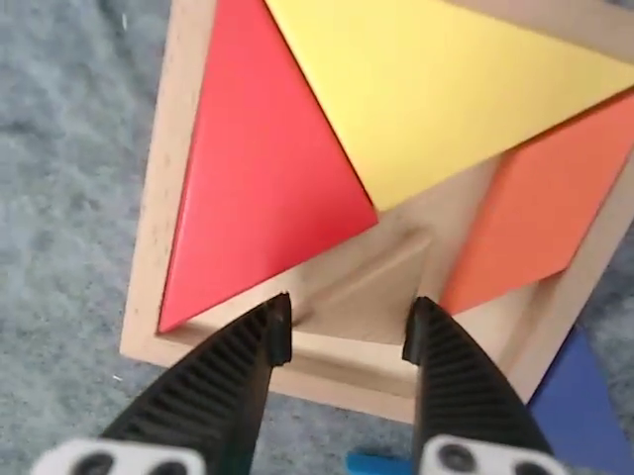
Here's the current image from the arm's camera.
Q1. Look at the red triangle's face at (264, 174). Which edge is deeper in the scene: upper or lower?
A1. the lower edge

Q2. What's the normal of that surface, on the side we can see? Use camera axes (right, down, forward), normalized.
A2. (-0.03, 0.37, -0.93)

